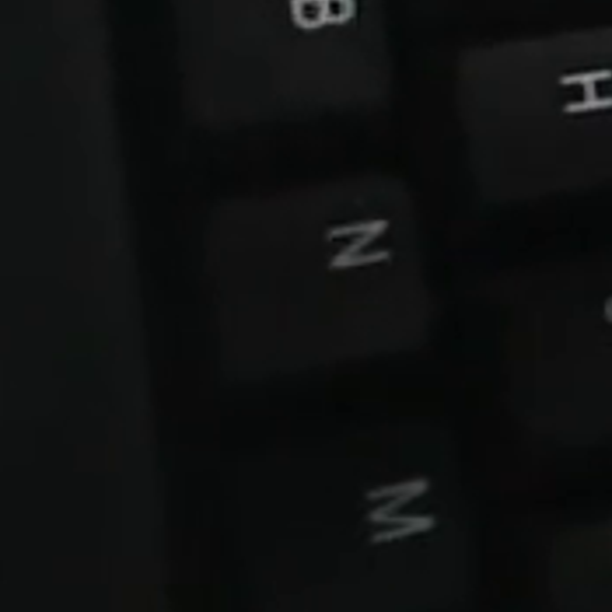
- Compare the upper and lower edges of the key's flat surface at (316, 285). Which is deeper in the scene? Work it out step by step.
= Normal (right, down, forward): x=0.06, y=-0.19, z=-0.98
Result: Upper.
